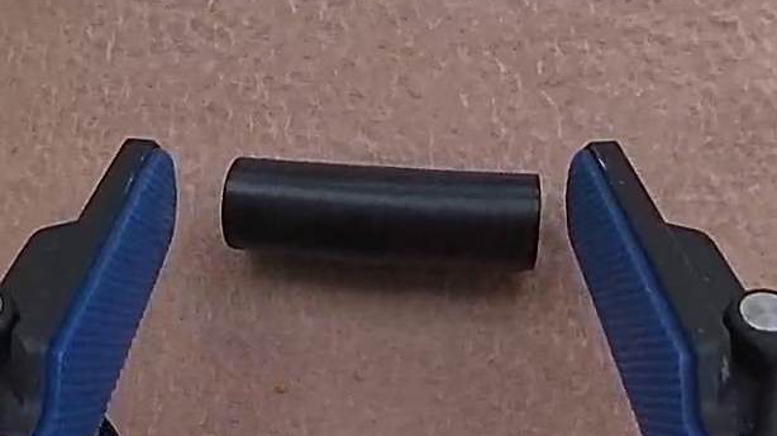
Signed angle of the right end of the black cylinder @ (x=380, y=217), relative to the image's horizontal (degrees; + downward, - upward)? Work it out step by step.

Ends: right (x=539, y=224); left (x=222, y=202)
Result: 4

